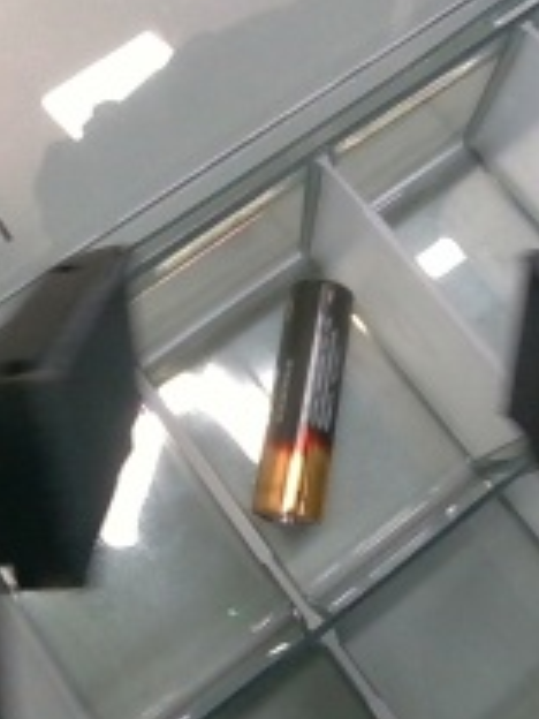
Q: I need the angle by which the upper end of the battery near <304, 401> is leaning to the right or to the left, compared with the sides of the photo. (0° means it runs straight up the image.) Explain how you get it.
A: Ends: upper <321, 280>; lower <286, 524>
Result: 8 deg to the right.
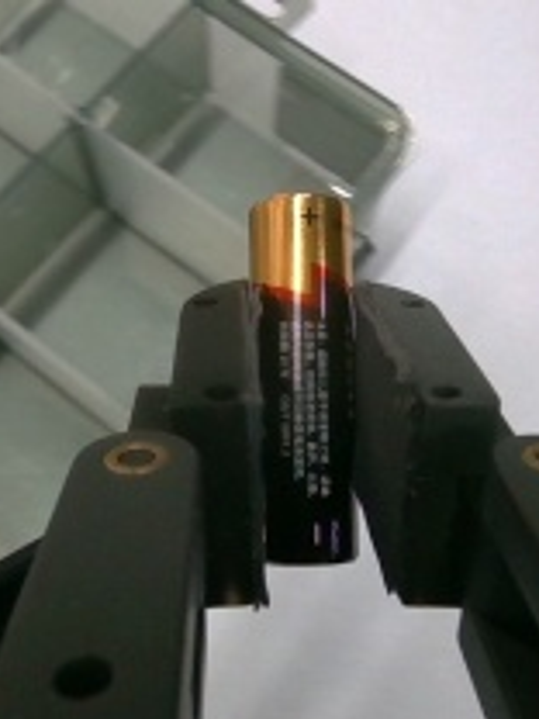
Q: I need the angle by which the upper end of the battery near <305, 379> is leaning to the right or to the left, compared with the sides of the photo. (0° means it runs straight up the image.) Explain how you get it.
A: Ends: upper <299, 194>; lower <310, 562>
Result: 2 deg to the left.
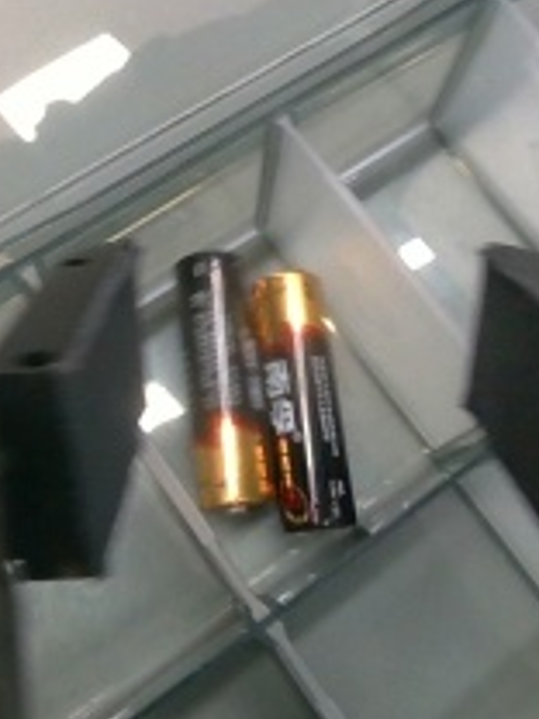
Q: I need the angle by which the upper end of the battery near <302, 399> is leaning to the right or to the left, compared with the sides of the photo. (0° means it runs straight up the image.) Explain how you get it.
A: Ends: upper <284, 273>; lower <320, 528>
Result: 8 deg to the left.
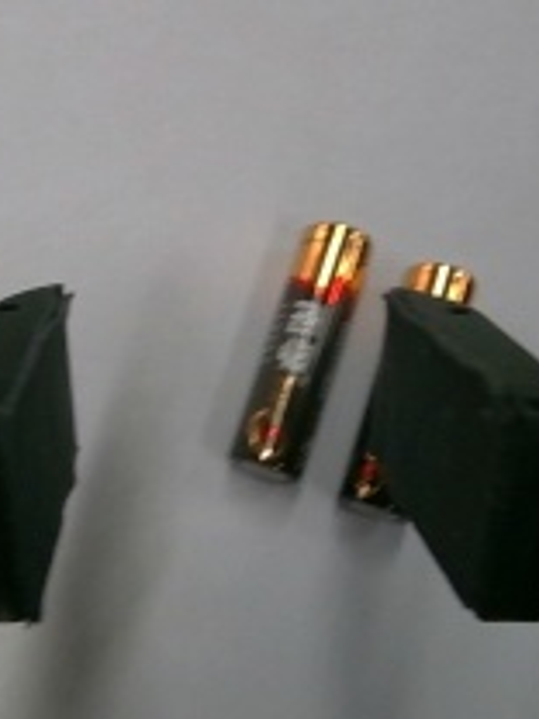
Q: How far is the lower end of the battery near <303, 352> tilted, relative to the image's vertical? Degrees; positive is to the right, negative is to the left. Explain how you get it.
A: Ends: lower <262, 474>; upper <345, 224>
Result: -18
